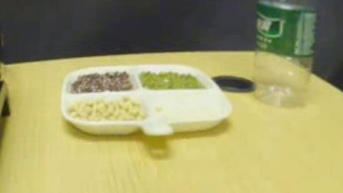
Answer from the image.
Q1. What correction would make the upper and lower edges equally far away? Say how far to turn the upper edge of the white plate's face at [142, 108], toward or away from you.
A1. Turn it 62° toward me

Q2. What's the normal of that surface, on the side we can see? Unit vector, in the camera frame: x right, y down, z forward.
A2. [0.03, -0.90, -0.43]

